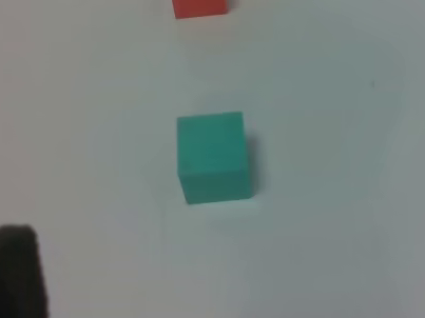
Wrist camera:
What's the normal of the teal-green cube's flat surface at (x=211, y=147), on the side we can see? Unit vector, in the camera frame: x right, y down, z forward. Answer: x=-0.09, y=-0.43, z=-0.90
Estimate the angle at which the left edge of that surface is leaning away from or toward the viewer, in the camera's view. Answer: away by 6°
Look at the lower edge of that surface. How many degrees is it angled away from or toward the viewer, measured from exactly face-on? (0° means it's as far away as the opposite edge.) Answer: toward by 27°
